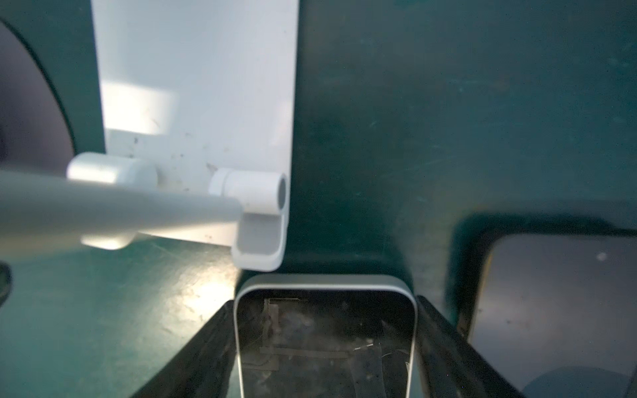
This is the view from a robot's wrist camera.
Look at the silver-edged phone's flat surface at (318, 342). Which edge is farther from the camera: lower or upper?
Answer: lower
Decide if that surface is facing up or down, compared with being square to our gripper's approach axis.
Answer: up
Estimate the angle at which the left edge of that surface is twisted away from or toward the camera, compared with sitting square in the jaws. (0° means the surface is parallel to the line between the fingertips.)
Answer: 0 degrees
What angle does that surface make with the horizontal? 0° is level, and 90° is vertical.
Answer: 1 degree
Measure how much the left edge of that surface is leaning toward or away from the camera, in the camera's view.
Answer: 1 degree toward
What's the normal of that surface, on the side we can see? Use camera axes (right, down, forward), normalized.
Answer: (0.01, 0.26, -0.97)
